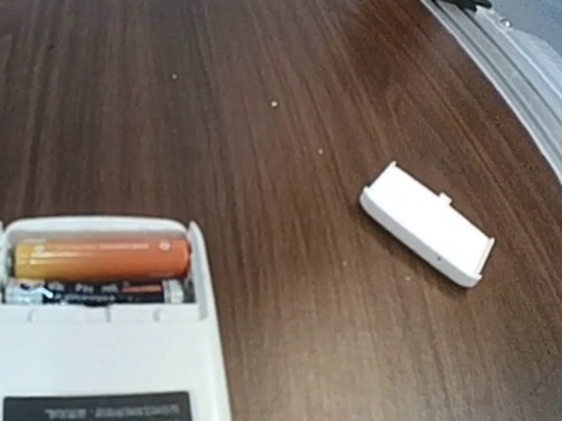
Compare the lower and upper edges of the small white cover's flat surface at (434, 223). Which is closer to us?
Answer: the lower edge
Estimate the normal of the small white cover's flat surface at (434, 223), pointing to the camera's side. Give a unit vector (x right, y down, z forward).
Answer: [0.32, -0.69, -0.64]
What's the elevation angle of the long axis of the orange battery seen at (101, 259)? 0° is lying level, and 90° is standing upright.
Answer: 1 degree
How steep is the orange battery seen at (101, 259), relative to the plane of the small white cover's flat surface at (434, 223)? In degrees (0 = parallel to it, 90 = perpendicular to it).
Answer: 2 degrees
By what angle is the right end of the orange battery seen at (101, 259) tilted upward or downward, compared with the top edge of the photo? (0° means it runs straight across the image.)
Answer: 2 degrees upward
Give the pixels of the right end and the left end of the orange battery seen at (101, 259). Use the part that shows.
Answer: (189, 256) and (13, 262)
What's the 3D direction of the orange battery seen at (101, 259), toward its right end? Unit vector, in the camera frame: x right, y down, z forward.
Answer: [0.91, -0.02, 0.42]
